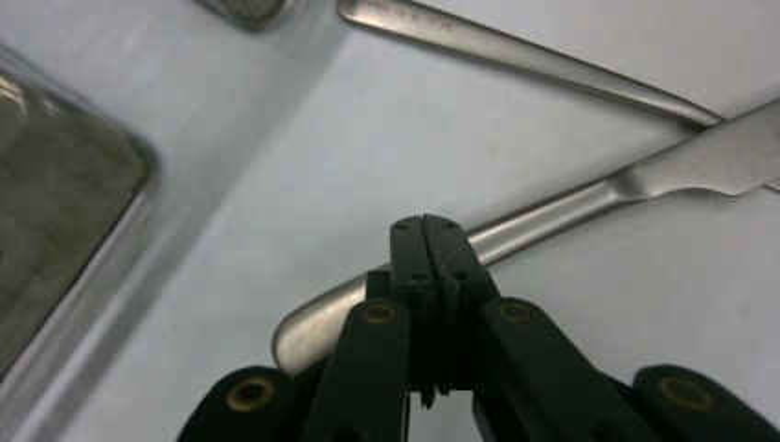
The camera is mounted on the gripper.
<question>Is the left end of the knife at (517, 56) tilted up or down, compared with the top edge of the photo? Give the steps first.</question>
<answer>Ends: left (336, 4); right (725, 118)
Result: up</answer>
